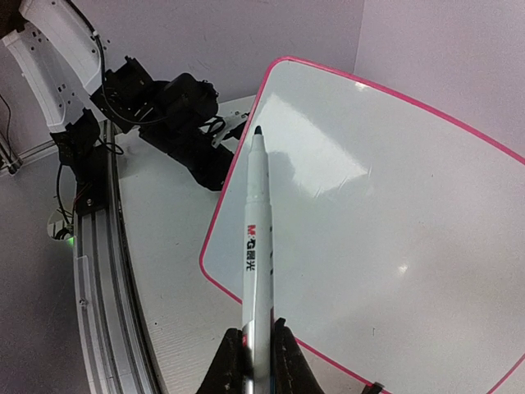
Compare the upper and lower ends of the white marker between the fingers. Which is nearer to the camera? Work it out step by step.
Ends: upper 259,126; lower 256,393
Axis, lower to upper (right, down, forward): [0.00, -0.92, 0.39]
Result: Lower.
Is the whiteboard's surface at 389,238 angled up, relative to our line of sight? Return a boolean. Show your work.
Normal (right, down, forward): [-0.48, 0.11, -0.87]
Result: False
